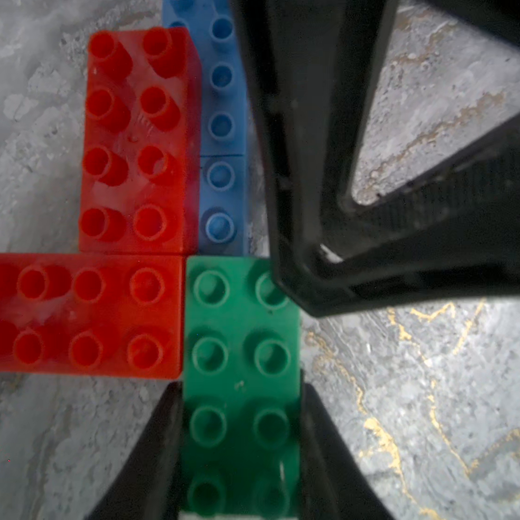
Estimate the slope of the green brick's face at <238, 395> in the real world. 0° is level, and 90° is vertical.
2°

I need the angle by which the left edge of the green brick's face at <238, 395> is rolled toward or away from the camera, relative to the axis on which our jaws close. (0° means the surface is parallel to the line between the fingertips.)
Away from the camera by 4°

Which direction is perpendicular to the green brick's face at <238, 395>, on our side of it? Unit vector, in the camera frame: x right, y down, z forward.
x=-0.02, y=-0.02, z=-1.00

